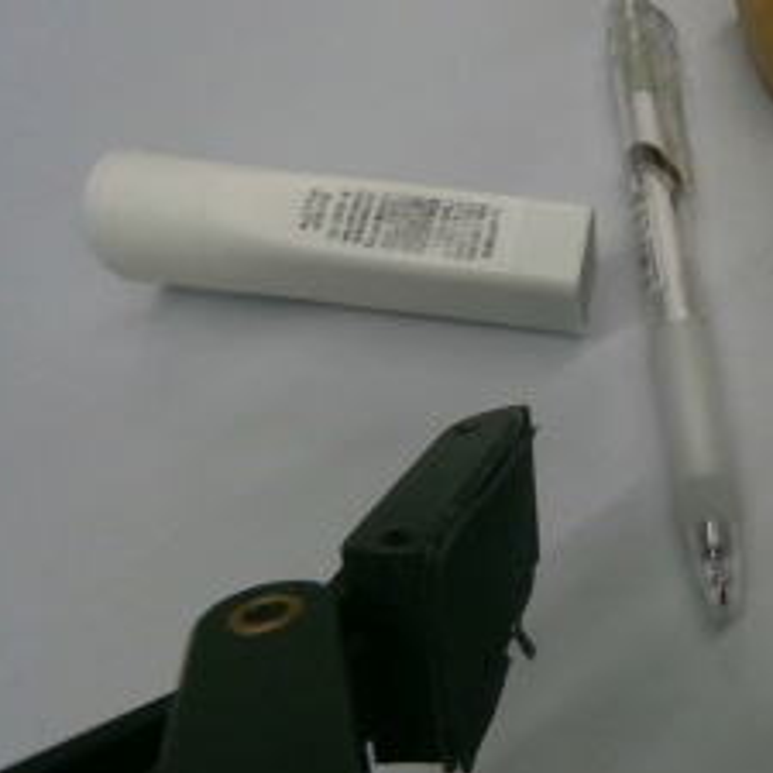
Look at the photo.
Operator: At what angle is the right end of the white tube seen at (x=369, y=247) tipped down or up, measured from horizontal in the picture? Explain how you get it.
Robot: Ends: right (x=594, y=273); left (x=83, y=215)
Result: Down by 6 degrees
